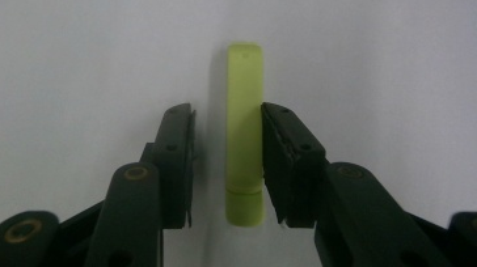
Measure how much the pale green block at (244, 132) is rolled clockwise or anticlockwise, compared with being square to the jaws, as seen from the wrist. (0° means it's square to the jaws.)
2° clockwise
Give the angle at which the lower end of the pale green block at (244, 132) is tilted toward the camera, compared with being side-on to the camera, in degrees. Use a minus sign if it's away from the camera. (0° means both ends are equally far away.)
10
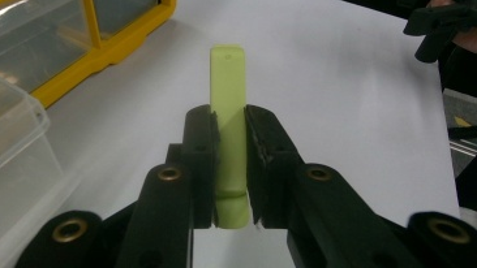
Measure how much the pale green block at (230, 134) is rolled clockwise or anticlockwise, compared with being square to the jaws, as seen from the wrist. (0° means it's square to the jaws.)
2° anticlockwise
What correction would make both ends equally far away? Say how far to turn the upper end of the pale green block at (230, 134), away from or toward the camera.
Turn it 4° toward the camera
